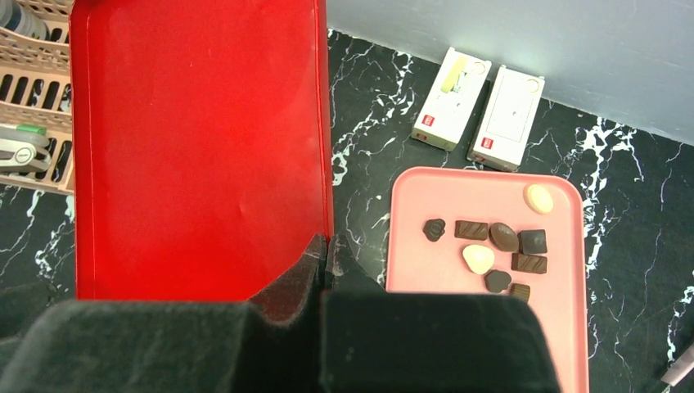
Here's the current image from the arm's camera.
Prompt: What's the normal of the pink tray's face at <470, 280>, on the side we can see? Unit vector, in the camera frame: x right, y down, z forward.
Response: [-0.07, -0.20, -0.98]

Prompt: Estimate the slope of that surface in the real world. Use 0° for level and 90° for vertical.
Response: 1 degree

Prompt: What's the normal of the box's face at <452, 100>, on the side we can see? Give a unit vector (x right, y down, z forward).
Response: [-0.09, -0.20, -0.98]

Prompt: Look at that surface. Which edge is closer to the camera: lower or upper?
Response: lower

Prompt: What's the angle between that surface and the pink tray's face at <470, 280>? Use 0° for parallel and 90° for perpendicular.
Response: 1 degree

